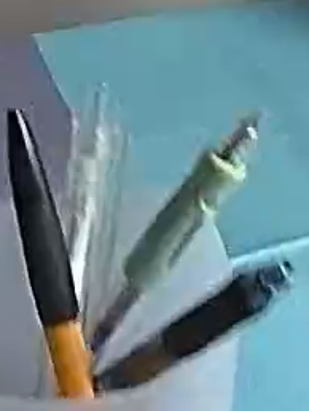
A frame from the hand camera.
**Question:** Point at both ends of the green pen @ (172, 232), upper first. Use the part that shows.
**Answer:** (256, 117) and (86, 346)

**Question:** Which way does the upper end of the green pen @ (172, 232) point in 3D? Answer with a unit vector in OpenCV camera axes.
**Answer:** [0.59, -0.80, -0.09]

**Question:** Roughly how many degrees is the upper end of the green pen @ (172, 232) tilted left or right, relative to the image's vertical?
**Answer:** right by 36°

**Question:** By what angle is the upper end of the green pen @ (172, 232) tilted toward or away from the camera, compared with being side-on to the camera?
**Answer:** toward by 6°

